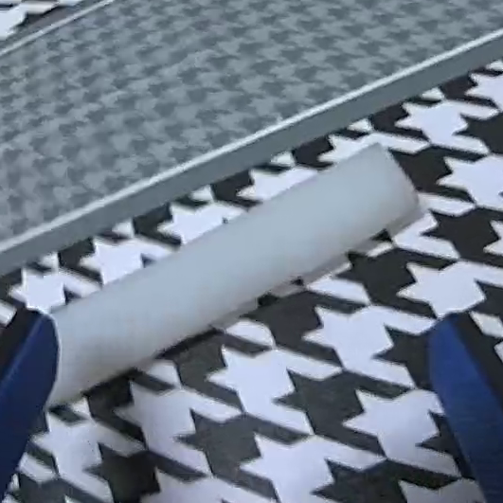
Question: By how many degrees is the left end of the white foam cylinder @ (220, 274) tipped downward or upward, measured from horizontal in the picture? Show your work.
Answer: Ends: left (35, 374); right (401, 166)
Result: downward by 30°

